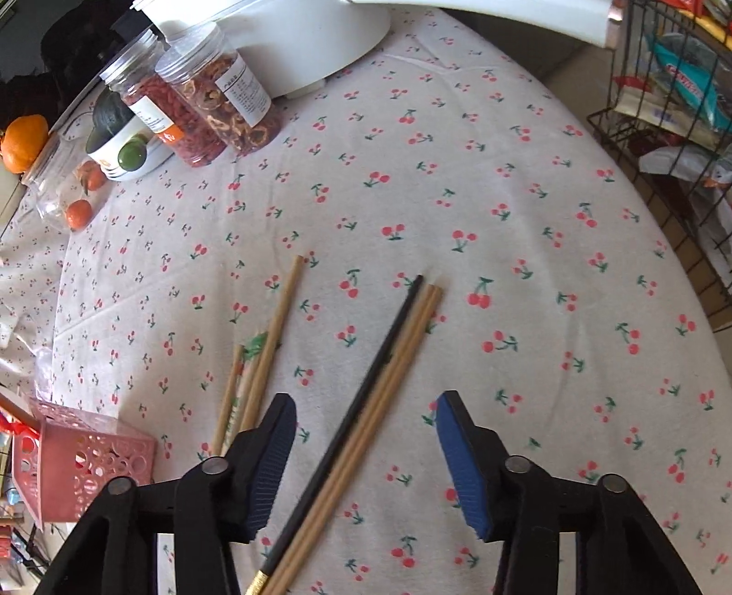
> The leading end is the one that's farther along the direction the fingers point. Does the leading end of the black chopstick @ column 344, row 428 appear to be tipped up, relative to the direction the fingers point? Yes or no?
Yes.
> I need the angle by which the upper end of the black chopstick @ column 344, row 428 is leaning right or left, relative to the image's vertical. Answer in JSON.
{"direction": "right", "degrees": 28}
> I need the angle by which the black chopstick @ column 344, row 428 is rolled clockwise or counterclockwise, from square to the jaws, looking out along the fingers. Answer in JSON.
{"direction": "clockwise", "degrees": 29}
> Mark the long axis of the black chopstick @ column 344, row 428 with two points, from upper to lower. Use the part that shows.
column 421, row 275 and column 264, row 575
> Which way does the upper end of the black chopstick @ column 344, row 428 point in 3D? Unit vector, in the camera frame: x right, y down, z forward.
(0.45, -0.87, 0.20)
